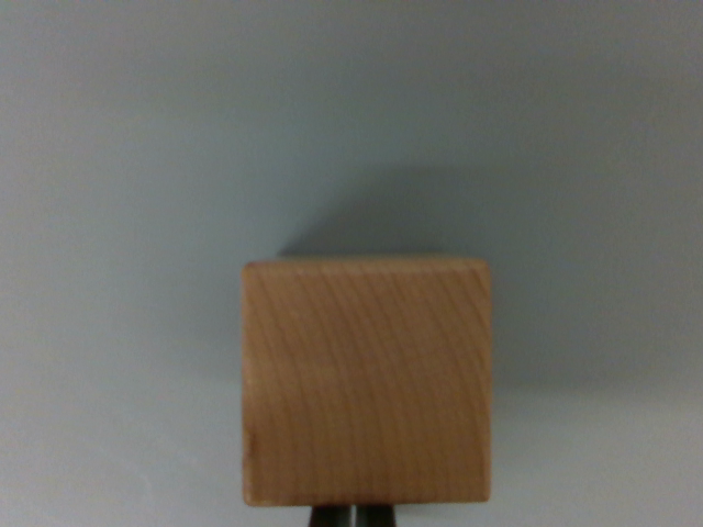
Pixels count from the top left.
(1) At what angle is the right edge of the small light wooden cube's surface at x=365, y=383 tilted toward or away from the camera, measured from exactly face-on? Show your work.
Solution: Normal (right, down, forward): [-0.02, 0.07, -1.00]
Result: 0 deg
